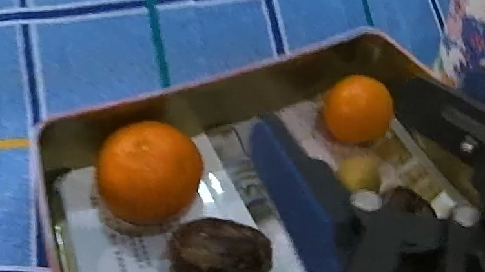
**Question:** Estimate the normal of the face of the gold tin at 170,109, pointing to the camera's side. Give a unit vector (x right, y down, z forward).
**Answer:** (0.50, 0.72, -0.48)

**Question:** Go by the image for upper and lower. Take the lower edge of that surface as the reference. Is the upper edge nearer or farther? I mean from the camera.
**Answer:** Nearer

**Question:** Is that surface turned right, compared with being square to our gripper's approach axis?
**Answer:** Yes

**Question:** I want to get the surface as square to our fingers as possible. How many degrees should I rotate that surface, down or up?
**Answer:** Turn it up by 17°

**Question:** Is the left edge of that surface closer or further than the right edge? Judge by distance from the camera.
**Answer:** Closer

